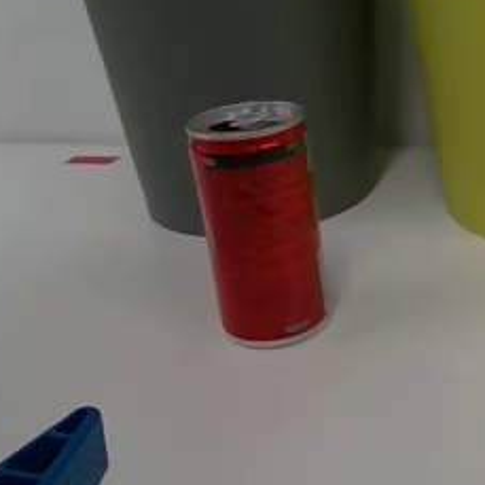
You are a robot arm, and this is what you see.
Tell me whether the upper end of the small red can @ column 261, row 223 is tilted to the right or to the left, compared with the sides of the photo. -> To the left
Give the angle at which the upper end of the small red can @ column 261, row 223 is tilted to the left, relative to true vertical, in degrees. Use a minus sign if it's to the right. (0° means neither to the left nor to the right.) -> 1
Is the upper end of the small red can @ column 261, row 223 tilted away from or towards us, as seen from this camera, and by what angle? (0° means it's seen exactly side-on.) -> Towards us by 24°
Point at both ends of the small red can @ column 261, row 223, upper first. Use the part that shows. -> column 239, row 103 and column 283, row 344
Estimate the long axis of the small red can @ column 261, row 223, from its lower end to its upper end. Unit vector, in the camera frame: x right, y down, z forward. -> x=-0.18, y=-0.89, z=-0.41
